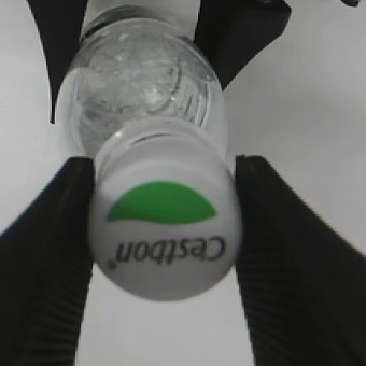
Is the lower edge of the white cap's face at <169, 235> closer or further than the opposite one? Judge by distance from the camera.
further

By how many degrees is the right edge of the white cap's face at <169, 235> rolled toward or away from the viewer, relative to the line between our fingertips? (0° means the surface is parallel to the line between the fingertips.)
toward by 1°

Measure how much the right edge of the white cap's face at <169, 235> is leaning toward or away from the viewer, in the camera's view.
0°

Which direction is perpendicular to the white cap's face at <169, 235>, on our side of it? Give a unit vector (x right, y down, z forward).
x=0.03, y=0.41, z=-0.91

